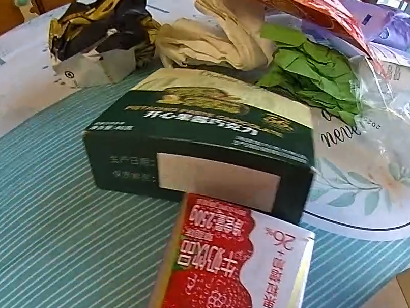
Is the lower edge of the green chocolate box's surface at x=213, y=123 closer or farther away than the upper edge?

closer

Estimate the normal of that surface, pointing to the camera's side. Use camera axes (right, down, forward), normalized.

(0.08, -0.81, -0.59)

